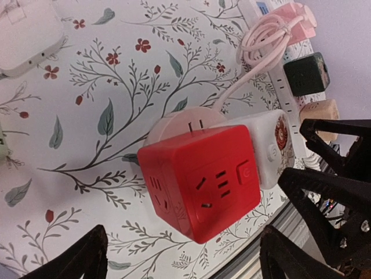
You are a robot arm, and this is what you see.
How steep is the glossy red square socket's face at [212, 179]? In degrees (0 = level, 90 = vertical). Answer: 4°.
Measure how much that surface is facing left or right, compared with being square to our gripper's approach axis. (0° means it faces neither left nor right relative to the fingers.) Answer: 32° right.
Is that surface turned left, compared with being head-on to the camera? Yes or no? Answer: No.
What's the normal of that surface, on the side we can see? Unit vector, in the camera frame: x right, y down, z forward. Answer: [0.49, -0.05, -0.87]
